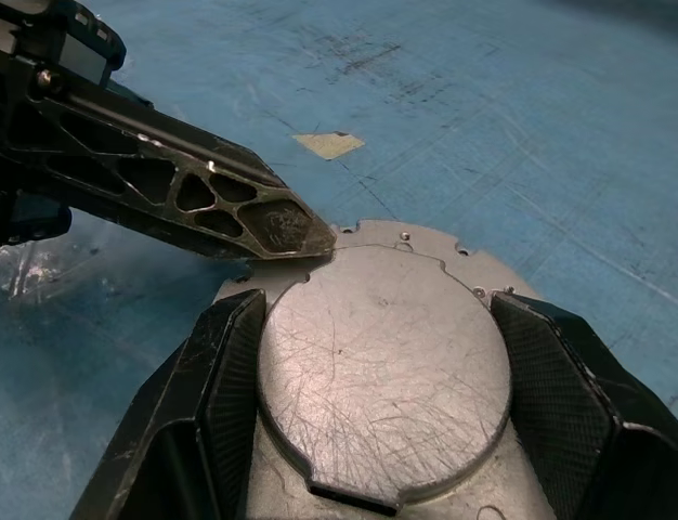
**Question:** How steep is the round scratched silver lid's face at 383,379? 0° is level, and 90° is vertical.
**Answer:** 3°

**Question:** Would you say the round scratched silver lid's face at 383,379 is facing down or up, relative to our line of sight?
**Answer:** up

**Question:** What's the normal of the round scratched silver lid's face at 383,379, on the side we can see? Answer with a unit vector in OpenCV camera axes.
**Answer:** x=0.02, y=-0.67, z=-0.74

